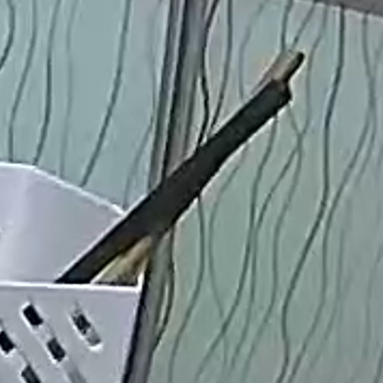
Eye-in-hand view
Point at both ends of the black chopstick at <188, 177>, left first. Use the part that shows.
<64, 294> and <310, 61>
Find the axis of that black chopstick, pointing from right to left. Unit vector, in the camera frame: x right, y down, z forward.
[-0.72, 0.66, 0.20]
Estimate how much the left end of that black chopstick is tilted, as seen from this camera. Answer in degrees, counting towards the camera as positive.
-11
